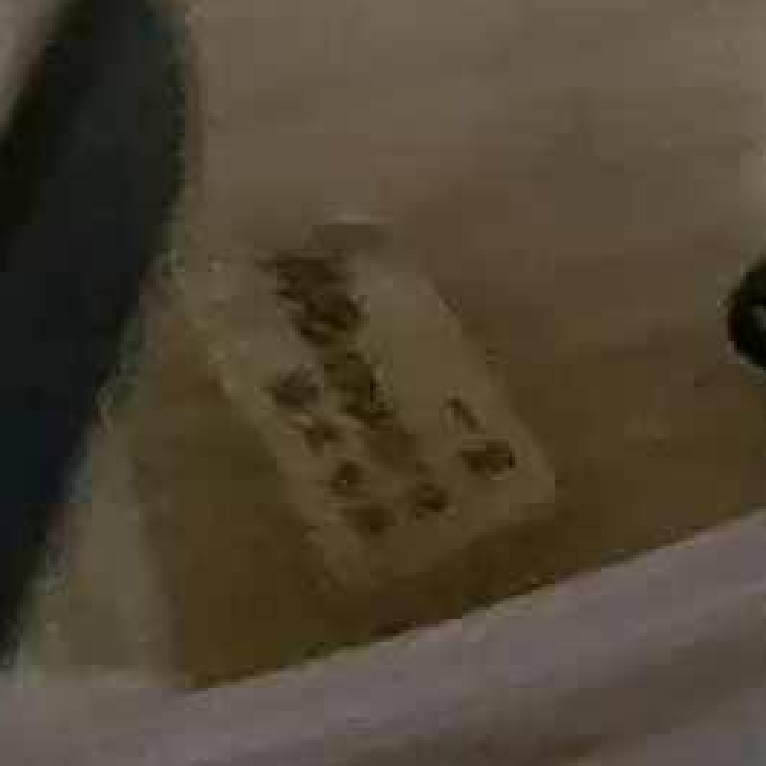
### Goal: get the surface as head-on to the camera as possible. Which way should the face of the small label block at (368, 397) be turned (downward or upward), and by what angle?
Turn it downward by 23 degrees

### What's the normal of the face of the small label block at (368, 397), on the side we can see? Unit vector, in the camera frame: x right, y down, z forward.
x=-0.07, y=-0.40, z=-0.92

